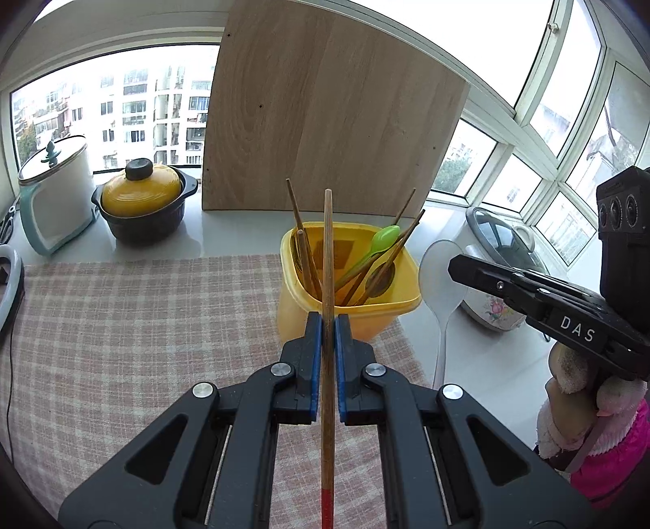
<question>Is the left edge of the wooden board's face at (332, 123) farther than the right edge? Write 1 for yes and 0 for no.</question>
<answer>0</answer>
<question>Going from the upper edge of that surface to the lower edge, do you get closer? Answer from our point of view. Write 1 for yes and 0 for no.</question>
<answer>0</answer>
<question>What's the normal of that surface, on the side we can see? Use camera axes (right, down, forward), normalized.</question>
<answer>x=0.35, y=0.66, z=-0.67</answer>
